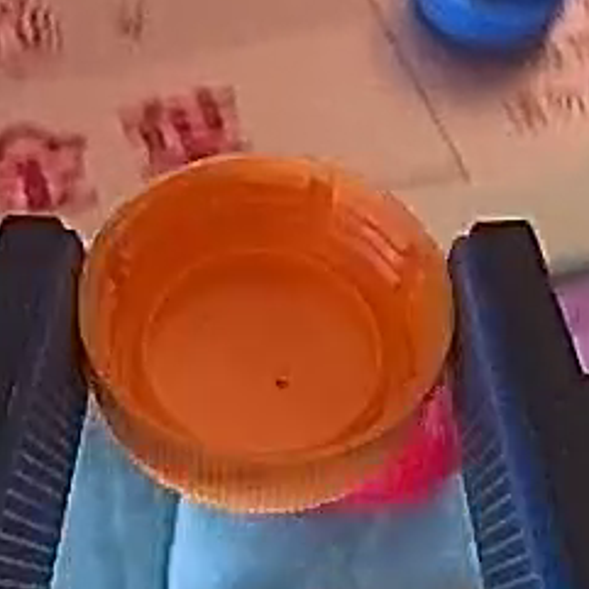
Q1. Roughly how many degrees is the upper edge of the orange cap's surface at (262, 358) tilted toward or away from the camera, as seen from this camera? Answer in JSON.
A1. {"direction": "away", "degrees": 19}

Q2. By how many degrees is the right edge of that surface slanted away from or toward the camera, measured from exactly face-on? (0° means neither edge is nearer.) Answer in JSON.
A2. {"direction": "away", "degrees": 5}

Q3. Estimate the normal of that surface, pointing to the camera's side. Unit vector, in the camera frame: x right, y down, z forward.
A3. x=0.10, y=-0.37, z=-0.92

